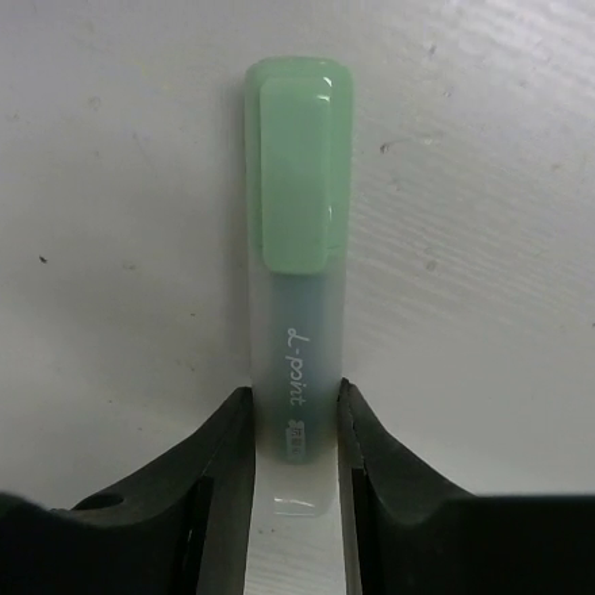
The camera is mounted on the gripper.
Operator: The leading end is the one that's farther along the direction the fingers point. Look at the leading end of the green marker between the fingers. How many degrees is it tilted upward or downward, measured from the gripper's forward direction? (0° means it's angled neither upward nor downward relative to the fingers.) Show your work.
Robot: Ends: upper (298, 57); lower (291, 463)
Axis, lower to upper (right, down, forward): x=0.02, y=-0.93, z=-0.36
Fingers: x=0.02, y=-0.73, z=0.68
Result: 64 degrees up
